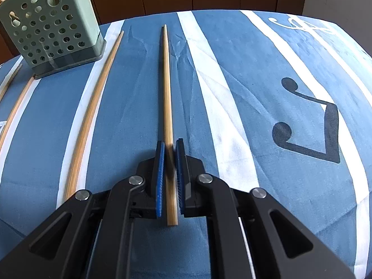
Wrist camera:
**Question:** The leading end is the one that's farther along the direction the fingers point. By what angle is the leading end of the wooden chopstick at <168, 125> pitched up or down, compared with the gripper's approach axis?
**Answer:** up by 34 degrees

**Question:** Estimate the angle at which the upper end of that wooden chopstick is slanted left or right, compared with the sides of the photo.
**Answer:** left by 2 degrees

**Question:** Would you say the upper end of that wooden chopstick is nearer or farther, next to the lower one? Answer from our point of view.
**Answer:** farther

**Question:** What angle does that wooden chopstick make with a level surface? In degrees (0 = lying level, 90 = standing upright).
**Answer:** 1 degree

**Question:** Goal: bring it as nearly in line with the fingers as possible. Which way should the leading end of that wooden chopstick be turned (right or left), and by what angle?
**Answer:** turn it right by 3 degrees

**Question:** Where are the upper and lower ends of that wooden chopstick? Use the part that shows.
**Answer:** <164, 24> and <172, 225>

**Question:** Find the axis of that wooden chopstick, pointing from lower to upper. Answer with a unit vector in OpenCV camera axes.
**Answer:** [-0.09, -0.87, 0.48]

